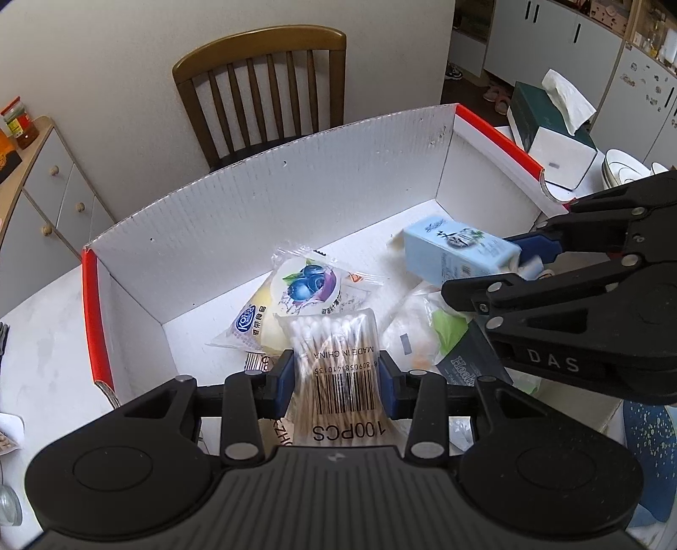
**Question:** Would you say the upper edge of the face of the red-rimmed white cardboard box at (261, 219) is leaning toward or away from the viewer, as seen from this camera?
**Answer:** toward

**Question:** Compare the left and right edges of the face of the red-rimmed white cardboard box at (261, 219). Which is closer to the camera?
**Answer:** left

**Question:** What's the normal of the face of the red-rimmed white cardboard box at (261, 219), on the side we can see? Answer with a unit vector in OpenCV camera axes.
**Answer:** [0.49, 0.72, -0.49]

